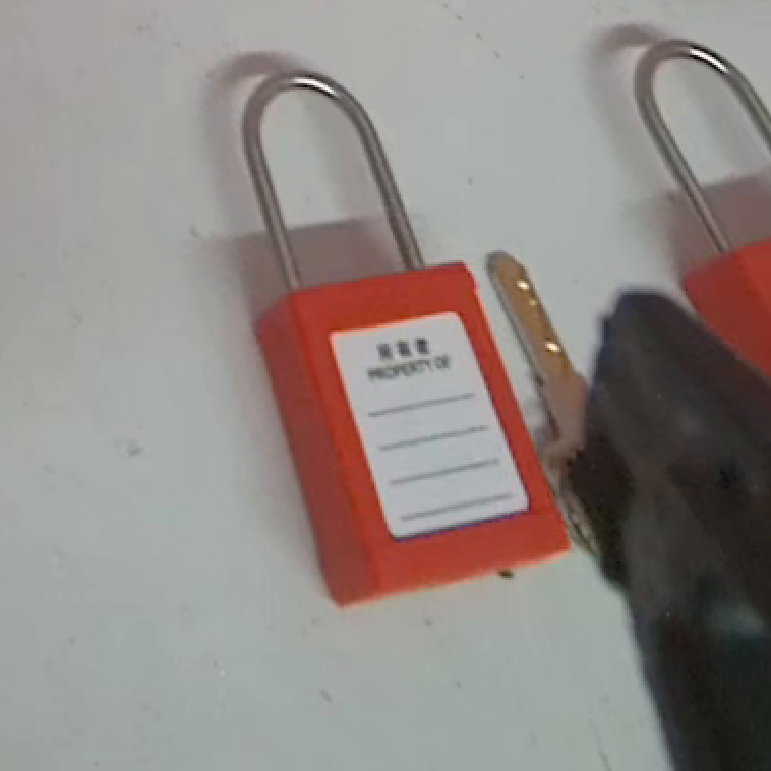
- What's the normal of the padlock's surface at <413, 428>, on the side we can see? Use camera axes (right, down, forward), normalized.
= [0.41, -0.24, -0.88]
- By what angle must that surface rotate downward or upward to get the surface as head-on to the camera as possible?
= turn it 14° downward
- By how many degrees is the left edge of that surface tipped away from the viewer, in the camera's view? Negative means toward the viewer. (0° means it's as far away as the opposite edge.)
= -26
